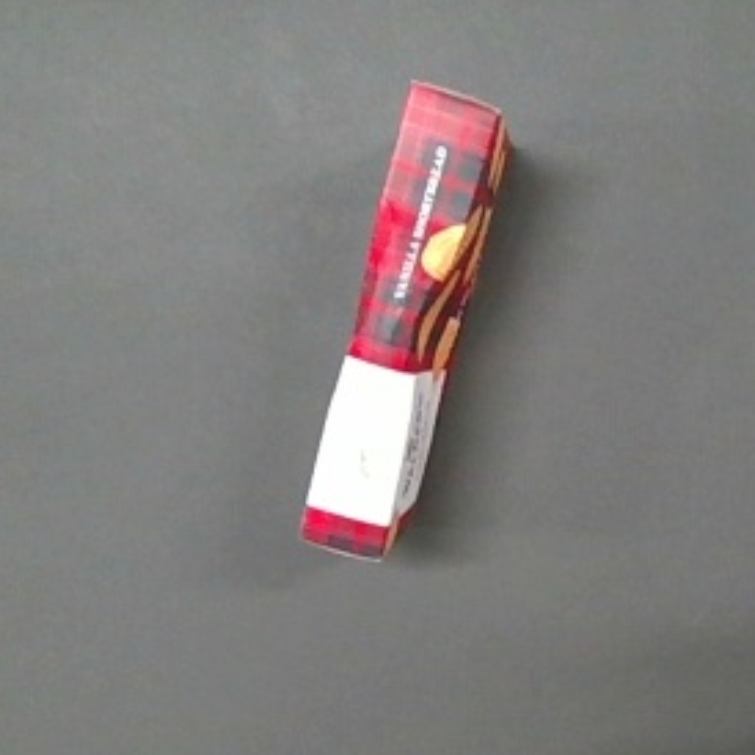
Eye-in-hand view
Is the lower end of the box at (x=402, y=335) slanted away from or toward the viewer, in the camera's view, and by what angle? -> Away from the viewer by 3 deg
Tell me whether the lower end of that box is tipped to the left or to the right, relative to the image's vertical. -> To the left
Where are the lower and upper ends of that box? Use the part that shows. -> (x=351, y=554) and (x=459, y=96)
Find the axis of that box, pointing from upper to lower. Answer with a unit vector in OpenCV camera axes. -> [-0.24, 0.97, 0.09]
